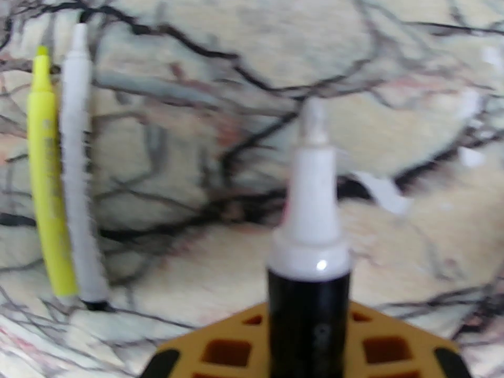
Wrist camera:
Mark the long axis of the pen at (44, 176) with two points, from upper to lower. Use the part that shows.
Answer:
(44, 46) and (69, 303)
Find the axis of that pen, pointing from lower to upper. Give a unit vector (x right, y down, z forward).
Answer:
x=-0.17, y=-0.99, z=0.00
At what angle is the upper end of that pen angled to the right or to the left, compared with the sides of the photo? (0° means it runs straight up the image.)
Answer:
to the left by 6 degrees
